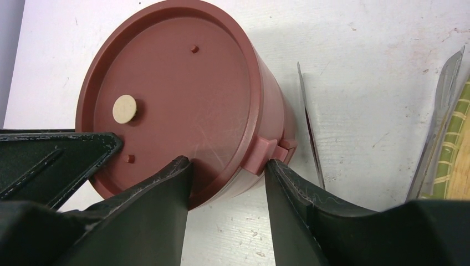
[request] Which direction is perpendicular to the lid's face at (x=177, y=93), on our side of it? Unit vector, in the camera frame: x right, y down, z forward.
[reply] (-0.37, -0.14, -0.92)
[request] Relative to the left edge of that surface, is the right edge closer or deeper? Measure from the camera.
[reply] closer
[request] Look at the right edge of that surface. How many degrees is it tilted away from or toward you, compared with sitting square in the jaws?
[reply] 22° toward
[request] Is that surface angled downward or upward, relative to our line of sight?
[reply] up
